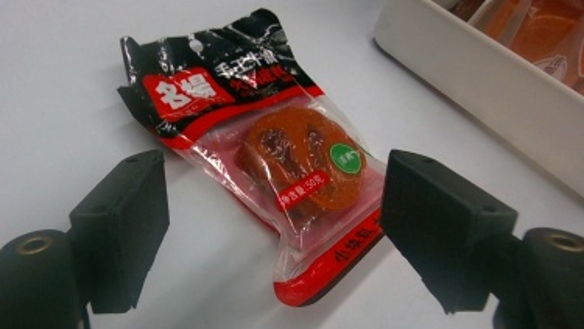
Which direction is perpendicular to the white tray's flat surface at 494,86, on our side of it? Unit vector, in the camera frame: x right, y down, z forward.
[-0.67, 0.54, -0.51]

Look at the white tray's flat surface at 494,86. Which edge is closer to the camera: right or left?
right

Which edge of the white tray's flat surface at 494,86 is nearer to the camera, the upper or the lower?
upper

